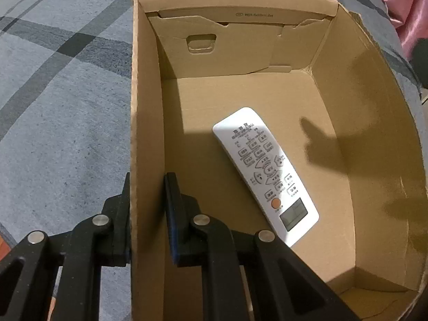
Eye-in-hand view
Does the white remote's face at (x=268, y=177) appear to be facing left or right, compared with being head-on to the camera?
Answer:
right
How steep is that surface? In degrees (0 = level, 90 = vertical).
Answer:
7°
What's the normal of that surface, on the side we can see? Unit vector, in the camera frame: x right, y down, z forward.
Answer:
(0.12, -0.18, -0.98)
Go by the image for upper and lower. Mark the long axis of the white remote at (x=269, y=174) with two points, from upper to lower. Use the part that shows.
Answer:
(x=229, y=113) and (x=303, y=238)
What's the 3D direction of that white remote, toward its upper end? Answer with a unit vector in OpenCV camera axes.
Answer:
(-0.53, -0.84, 0.09)
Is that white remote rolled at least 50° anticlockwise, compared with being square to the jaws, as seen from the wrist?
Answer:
no
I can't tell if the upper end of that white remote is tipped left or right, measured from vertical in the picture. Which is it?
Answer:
left
